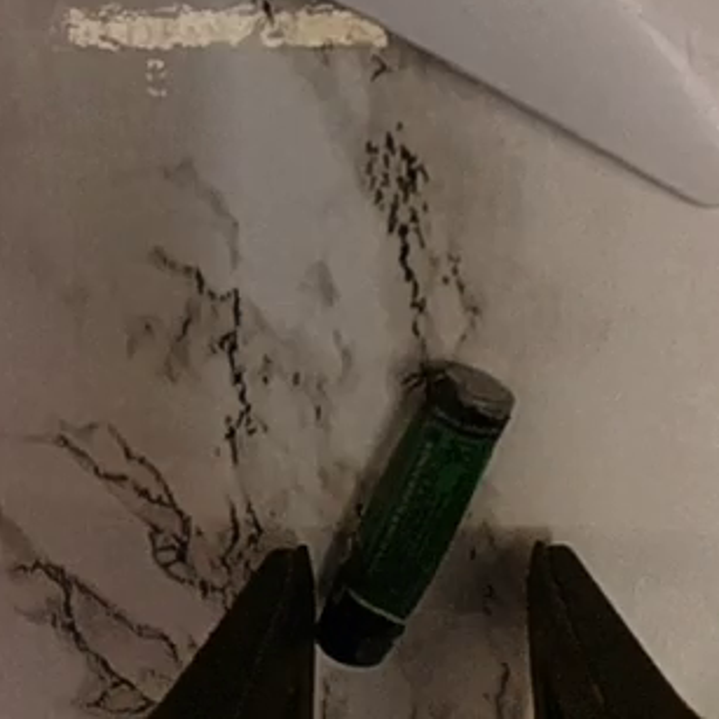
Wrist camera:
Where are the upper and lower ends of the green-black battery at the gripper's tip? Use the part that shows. (483,371) and (342,663)
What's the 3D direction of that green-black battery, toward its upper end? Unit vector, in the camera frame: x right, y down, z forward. (0.36, -0.88, -0.32)
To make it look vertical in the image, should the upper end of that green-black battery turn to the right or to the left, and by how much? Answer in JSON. {"turn": "left", "degrees": 26}
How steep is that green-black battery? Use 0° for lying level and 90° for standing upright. 3°.
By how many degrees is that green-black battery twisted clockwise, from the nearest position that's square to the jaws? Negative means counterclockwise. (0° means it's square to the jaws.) 24
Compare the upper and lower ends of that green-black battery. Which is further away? Lower.
